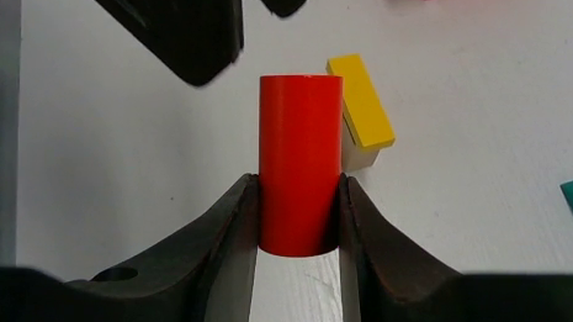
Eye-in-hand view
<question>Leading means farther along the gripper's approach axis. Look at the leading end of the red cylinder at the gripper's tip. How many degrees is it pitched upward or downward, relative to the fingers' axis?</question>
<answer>42° up</answer>
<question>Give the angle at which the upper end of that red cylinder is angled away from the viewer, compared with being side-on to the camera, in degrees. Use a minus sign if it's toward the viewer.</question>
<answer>-7</answer>
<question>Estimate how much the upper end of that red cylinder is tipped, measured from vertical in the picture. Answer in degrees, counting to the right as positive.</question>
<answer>3</answer>
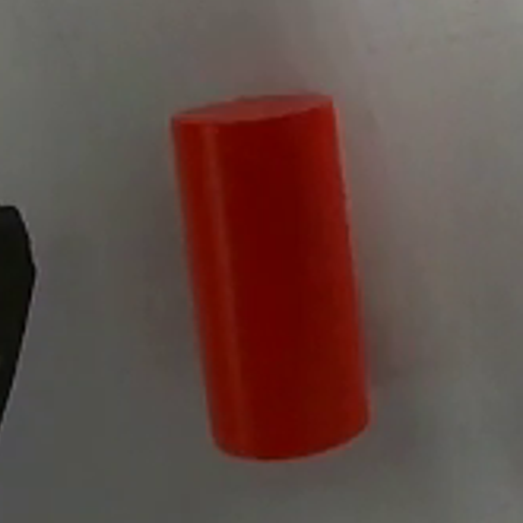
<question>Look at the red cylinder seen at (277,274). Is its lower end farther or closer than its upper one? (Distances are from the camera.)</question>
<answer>Farther</answer>
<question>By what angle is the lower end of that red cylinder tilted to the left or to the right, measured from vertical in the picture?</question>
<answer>7° right</answer>
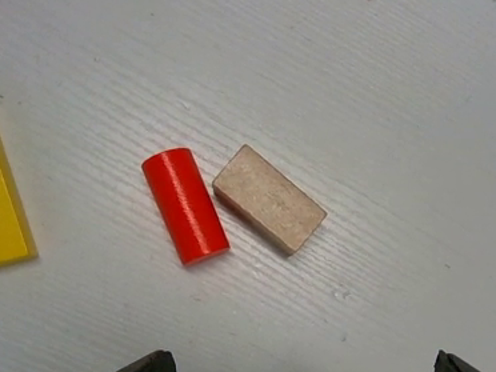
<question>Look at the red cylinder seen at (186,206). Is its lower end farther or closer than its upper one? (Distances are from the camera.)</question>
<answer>Closer</answer>
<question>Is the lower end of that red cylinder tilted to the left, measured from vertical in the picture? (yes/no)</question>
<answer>No</answer>
